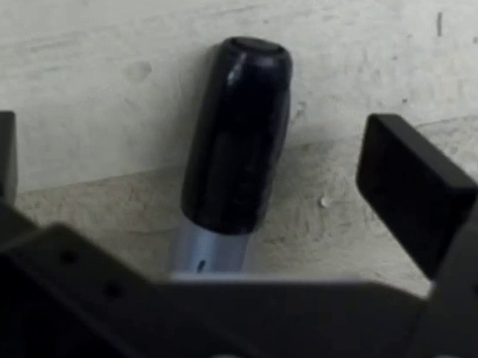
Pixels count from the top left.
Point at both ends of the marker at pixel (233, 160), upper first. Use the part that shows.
(263, 40) and (203, 283)
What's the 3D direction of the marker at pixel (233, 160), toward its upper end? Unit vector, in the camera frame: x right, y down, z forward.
x=0.24, y=-0.90, z=-0.37
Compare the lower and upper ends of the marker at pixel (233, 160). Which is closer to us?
The upper end
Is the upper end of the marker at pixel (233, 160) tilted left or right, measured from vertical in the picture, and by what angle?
Right by 14°
